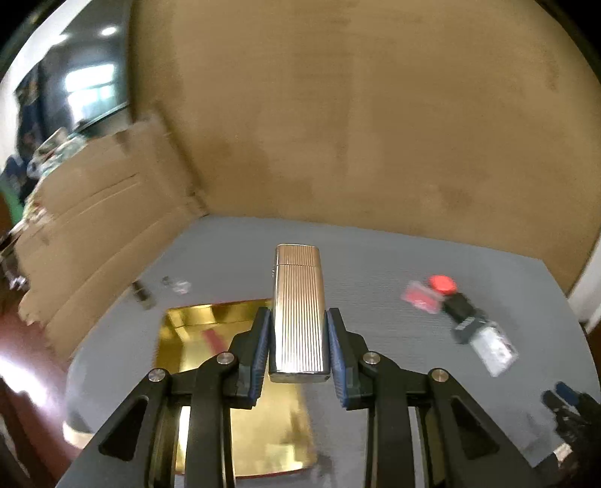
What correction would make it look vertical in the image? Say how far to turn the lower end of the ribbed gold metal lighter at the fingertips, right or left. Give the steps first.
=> Ends: lower column 301, row 382; upper column 296, row 243
Result: Turn it left by 2 deg.
